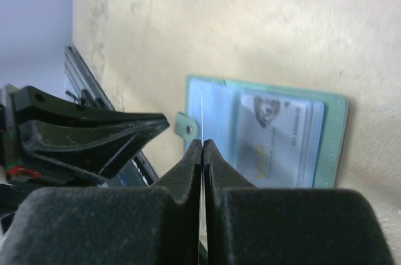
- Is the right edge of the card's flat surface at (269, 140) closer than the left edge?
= yes
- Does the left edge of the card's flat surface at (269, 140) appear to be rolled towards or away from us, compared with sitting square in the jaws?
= away
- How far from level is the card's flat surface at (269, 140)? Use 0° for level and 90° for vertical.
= 2 degrees
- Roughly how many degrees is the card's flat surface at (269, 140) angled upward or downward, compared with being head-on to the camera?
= down by 11 degrees
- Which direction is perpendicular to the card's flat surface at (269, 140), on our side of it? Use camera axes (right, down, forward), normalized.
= [-0.80, 0.13, -0.59]
